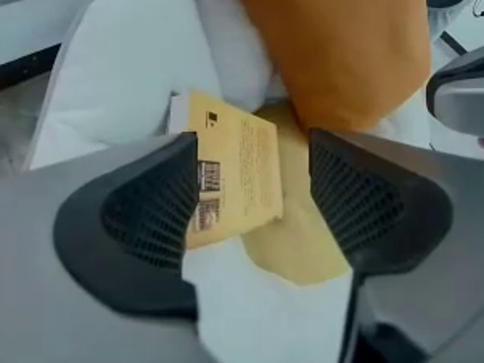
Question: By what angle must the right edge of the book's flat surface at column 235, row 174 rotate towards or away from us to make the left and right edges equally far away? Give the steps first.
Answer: Normal (right, down, forward): (0.85, -0.02, -0.52)
Result: turn it 57 degrees towards us

